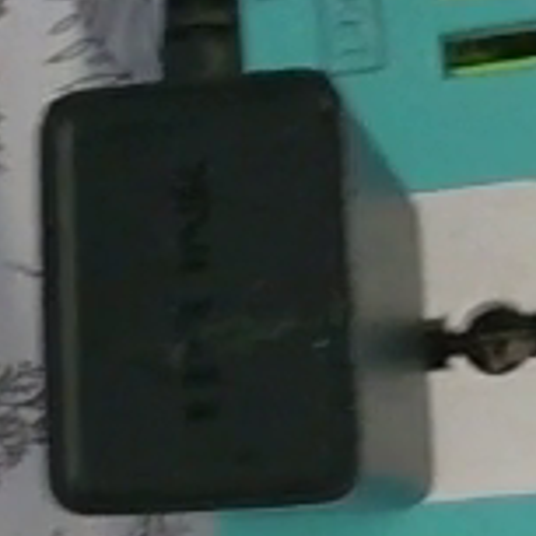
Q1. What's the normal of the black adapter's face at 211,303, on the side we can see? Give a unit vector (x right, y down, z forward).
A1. x=-0.19, y=-0.17, z=-0.97

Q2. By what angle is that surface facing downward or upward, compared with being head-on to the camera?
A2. Up by 9 degrees

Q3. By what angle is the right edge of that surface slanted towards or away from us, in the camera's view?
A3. Towards by 13 degrees

